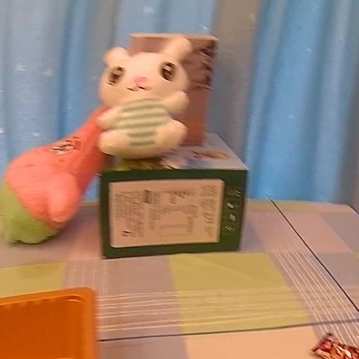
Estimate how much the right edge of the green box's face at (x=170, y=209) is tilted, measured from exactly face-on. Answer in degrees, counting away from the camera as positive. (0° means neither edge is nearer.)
5

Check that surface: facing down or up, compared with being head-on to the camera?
Down

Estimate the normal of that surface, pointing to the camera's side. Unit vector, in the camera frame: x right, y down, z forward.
x=0.09, y=0.25, z=-0.96

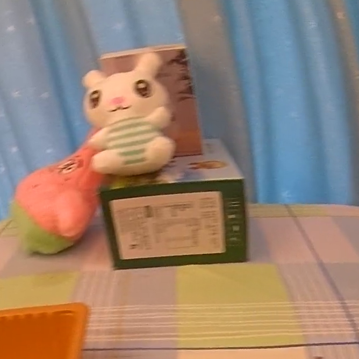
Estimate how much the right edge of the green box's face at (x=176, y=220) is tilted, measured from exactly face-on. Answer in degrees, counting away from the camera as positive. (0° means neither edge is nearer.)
0

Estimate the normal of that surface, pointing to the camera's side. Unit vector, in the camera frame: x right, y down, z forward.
x=0.01, y=0.26, z=-0.97

